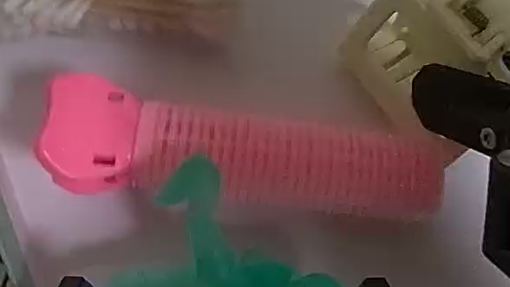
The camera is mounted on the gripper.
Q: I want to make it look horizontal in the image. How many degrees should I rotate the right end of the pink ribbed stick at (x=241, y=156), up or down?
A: turn it 9° up
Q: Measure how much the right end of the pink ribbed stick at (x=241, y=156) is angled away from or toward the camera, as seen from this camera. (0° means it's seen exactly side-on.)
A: 8° away
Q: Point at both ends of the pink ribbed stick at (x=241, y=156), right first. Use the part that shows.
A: (x=444, y=187) and (x=38, y=125)
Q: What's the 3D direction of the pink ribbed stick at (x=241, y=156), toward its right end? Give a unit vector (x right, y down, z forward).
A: [0.98, 0.15, 0.14]
